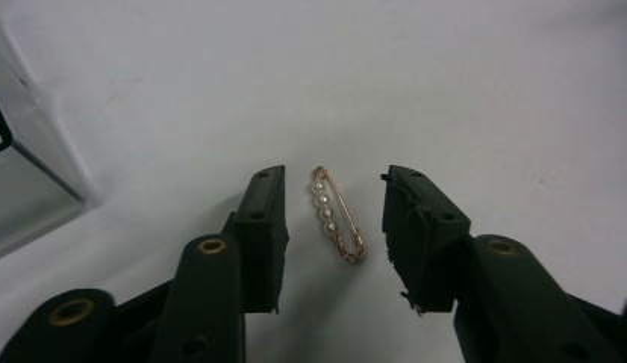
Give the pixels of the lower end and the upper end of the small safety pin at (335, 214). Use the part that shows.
(355, 261) and (316, 168)
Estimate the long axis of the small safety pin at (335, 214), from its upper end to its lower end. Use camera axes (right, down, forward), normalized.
[0.34, 0.85, -0.40]
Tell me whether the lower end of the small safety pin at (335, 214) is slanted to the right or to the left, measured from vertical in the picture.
right
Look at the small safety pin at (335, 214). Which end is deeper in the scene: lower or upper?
upper
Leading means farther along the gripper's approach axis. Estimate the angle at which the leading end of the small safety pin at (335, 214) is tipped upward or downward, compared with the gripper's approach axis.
up by 47°
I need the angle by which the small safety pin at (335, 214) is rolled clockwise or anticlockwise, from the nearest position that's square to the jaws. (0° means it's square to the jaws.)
anticlockwise by 26°
